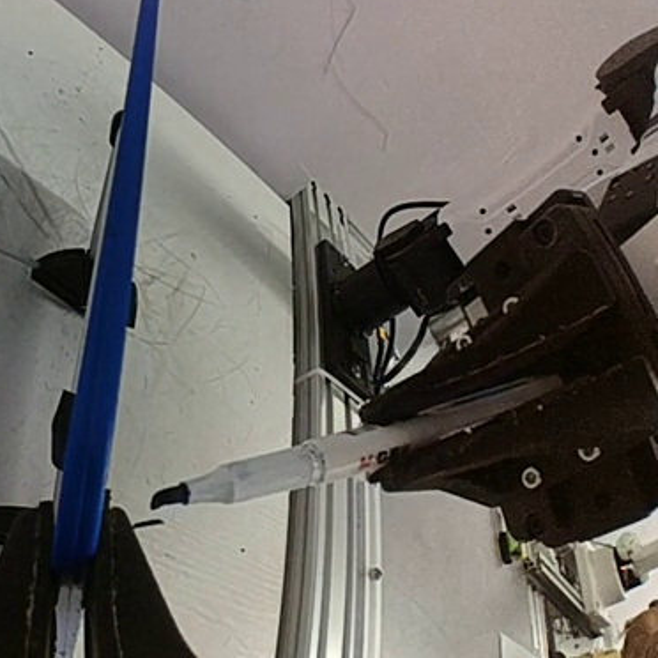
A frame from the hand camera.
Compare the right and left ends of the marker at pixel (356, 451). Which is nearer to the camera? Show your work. Ends: right (557, 377); left (150, 502)
Axis, left to right (right, down, forward): x=0.82, y=-0.14, z=0.56
Result: left
